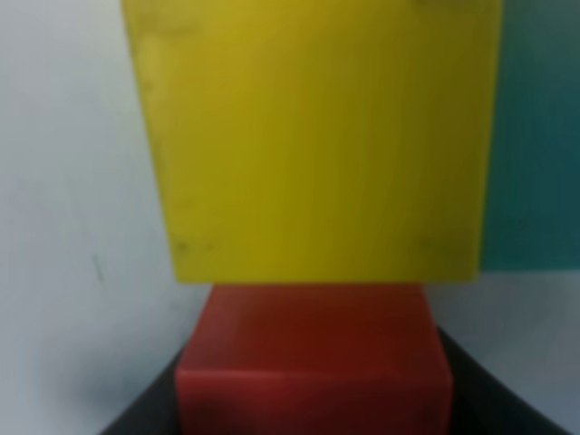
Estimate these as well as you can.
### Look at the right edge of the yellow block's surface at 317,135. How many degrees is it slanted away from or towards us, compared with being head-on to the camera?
towards by 2°

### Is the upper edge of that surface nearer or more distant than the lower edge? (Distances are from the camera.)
nearer

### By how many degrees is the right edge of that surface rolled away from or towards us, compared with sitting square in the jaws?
towards by 6°

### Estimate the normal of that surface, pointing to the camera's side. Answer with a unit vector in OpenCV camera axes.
x=-0.08, y=0.36, z=-0.93

